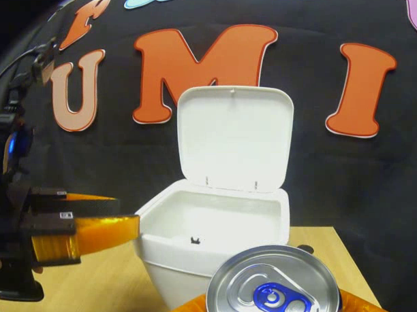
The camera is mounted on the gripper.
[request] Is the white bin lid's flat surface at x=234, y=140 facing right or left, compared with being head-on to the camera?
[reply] Left
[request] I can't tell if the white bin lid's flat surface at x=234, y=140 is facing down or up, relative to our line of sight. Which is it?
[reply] Down
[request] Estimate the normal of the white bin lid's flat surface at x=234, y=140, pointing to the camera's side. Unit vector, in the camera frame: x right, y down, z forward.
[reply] x=-0.33, y=0.26, z=-0.91
